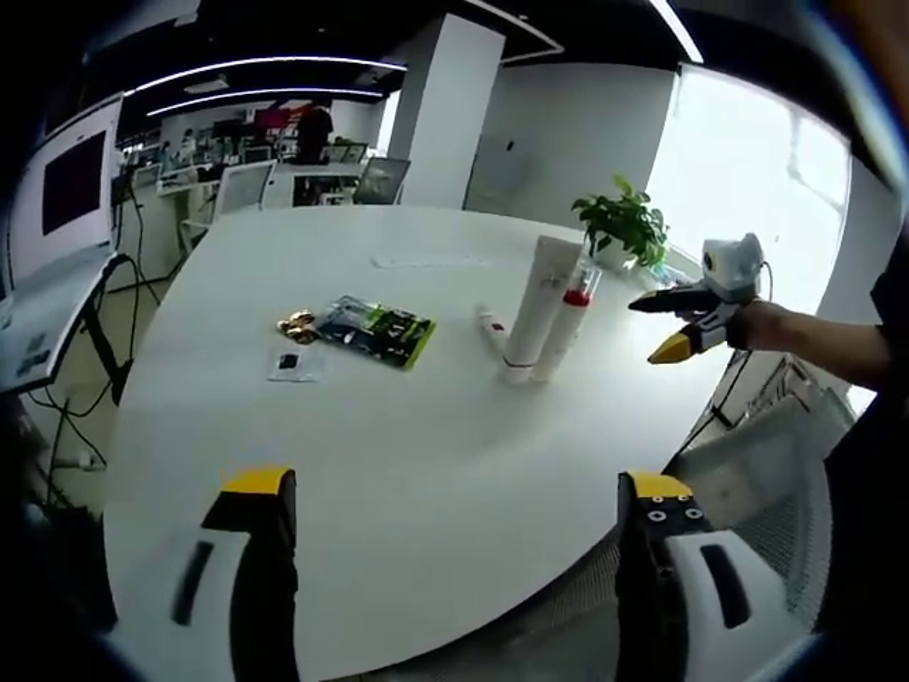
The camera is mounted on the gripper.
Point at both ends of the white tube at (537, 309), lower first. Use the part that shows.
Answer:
(511, 380) and (561, 236)
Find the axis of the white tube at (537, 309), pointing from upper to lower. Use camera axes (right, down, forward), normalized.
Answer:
(-0.18, 0.82, 0.55)
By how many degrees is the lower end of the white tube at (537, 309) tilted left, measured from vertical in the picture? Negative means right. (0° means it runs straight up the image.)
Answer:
19
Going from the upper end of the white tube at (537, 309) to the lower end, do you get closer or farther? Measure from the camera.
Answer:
farther
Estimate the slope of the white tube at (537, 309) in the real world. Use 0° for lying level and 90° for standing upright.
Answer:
88 degrees
